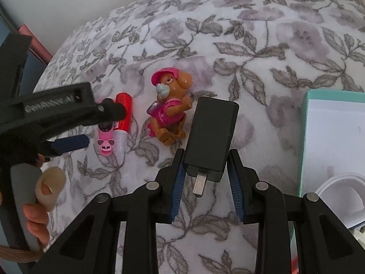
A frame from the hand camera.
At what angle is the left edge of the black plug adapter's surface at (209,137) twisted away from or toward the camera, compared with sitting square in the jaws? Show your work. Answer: Normal (right, down, forward): (-0.23, -0.35, -0.91)
Line between the fingertips: (0.99, 0.01, -0.13)
Result: 7° away.
